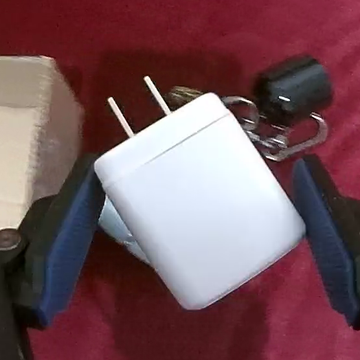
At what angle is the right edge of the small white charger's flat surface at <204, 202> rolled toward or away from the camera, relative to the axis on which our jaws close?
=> 5 degrees away
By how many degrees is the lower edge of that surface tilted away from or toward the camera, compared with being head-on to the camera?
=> 1 degree toward
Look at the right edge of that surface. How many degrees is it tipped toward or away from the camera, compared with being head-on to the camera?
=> 5 degrees away
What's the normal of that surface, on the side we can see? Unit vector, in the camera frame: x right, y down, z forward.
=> (0.03, -0.07, -1.00)
